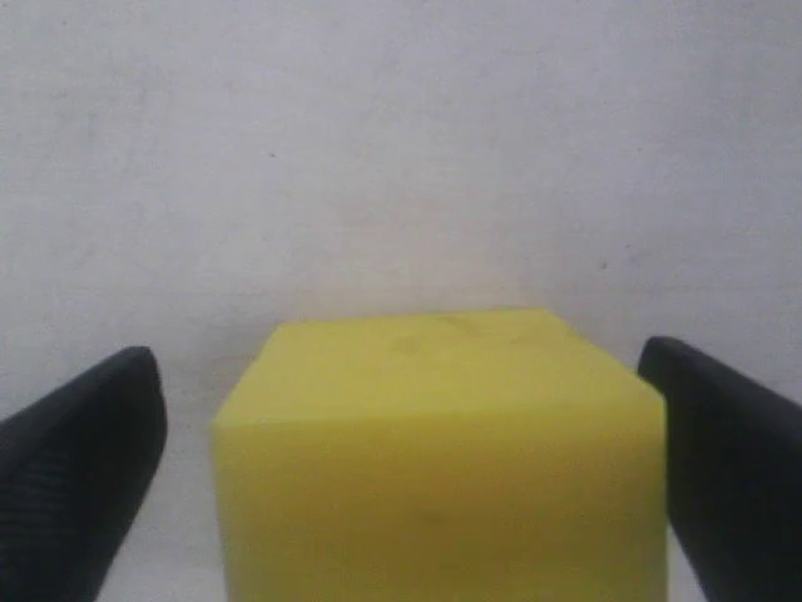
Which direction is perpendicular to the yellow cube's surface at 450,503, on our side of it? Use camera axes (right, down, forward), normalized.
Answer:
x=0.04, y=0.12, z=-0.99
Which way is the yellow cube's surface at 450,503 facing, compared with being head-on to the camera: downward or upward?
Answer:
down
